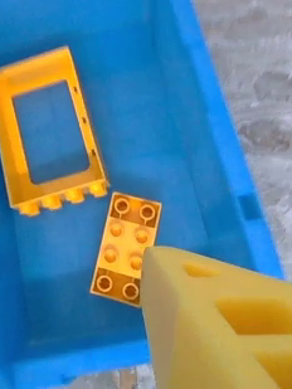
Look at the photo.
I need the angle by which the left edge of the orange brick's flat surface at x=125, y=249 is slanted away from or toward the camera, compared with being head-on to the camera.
4 deg away
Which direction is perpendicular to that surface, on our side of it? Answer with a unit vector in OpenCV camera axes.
x=-0.03, y=-0.13, z=-0.99
